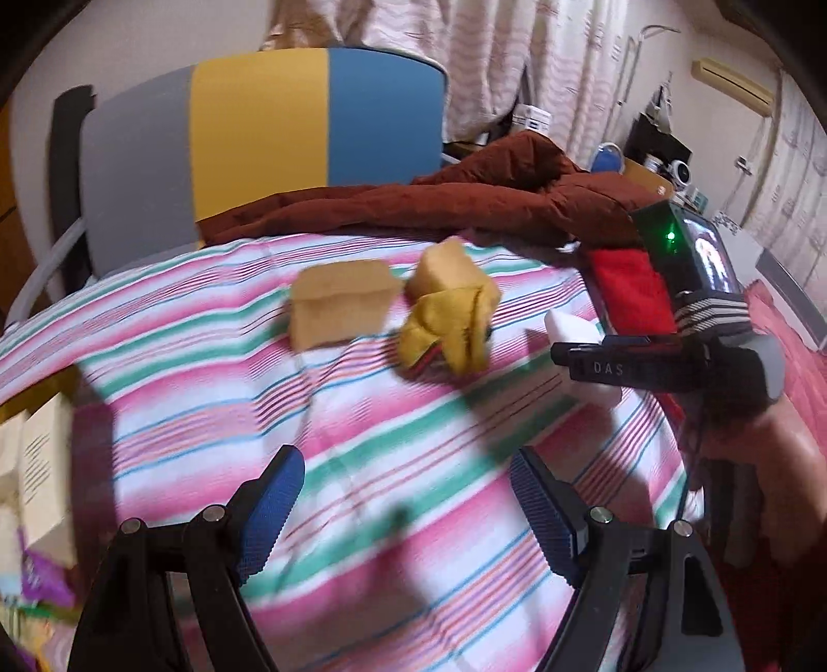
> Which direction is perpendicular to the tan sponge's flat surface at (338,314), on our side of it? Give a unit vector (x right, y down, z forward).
(0.37, 0.50, -0.78)
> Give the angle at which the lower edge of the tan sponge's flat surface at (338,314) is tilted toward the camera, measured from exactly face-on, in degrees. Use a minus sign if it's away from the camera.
-27
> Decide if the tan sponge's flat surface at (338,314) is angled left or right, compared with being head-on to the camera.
right
